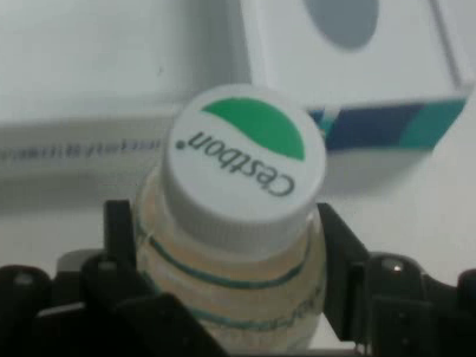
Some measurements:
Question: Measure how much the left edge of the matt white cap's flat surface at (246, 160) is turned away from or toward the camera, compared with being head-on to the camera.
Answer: Toward the camera by 5 deg

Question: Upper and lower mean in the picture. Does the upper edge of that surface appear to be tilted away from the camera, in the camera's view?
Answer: Yes

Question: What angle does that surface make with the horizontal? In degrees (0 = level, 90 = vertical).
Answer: 14 deg

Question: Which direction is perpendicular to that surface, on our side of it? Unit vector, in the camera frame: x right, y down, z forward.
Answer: (0.06, -0.58, -0.81)

